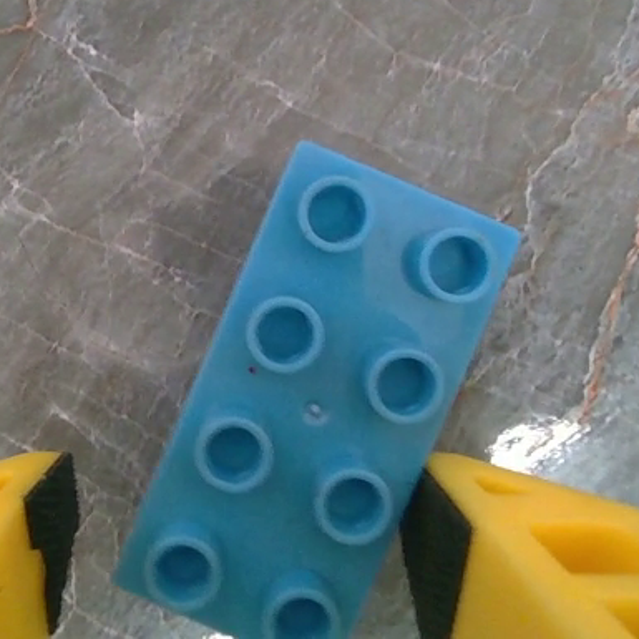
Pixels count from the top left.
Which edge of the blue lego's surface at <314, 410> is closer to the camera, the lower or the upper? upper
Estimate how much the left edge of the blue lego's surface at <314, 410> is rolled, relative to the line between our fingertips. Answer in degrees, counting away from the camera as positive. 0
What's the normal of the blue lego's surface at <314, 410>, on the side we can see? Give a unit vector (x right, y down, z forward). x=0.12, y=0.12, z=-0.99
